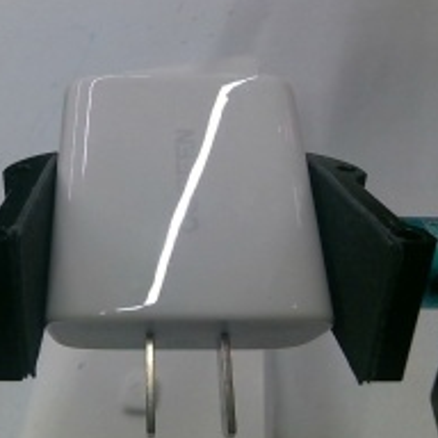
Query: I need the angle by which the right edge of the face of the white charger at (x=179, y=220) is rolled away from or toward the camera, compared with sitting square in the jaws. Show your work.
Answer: Normal (right, down, forward): x=0.09, y=-0.37, z=-0.92
Line between the fingertips: x=0.99, y=-0.01, z=0.17
Result: 3 degrees toward.
